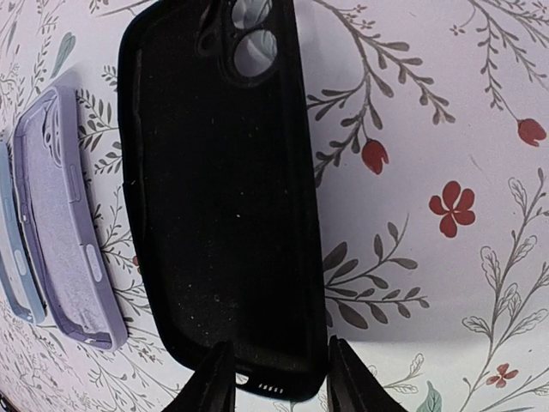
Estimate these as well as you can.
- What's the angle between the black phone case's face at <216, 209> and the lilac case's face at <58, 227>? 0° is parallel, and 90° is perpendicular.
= 3°
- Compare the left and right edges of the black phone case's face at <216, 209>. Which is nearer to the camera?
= The right edge
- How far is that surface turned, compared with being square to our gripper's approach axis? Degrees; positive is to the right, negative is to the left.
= -21
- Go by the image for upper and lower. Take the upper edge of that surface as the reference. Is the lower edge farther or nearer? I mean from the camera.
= Farther
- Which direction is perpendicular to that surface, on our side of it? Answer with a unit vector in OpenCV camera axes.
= [-0.35, 0.16, -0.92]
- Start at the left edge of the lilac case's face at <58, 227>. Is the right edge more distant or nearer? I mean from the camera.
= Nearer
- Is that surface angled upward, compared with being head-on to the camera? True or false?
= False
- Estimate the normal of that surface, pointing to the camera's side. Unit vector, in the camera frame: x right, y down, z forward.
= [-0.31, 0.16, -0.94]
